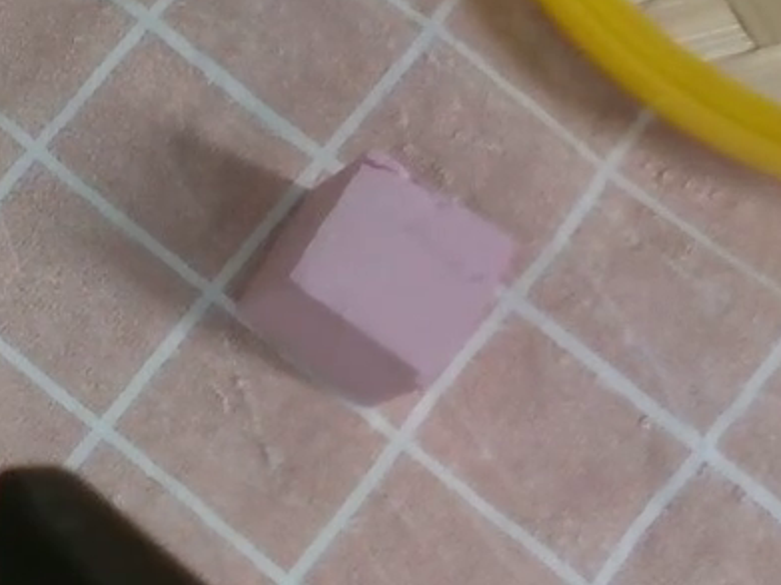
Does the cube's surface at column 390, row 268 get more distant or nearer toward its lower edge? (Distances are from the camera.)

nearer

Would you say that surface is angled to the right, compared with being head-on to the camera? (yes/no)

yes

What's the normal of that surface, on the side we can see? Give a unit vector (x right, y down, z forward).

(0.37, -0.22, -0.90)

